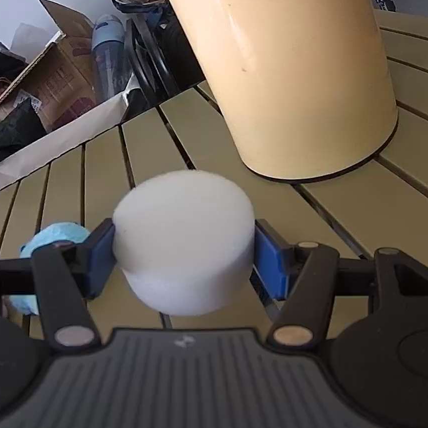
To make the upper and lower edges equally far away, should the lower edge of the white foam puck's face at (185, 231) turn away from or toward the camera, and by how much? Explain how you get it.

Normal (right, down, forward): (-0.04, -0.57, -0.82)
Result: turn it away from the camera by 32°

